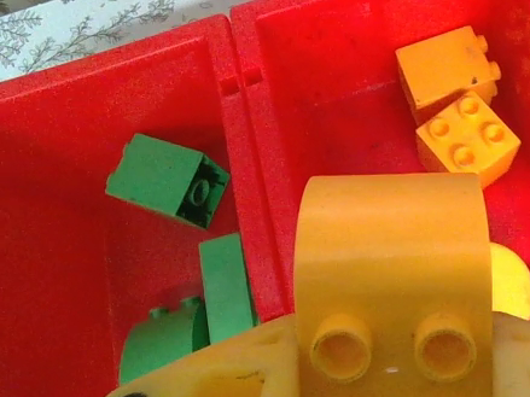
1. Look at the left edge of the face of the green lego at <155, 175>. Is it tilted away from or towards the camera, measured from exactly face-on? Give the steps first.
Normal (right, down, forward): x=-0.35, y=-0.24, z=-0.91
Result: away
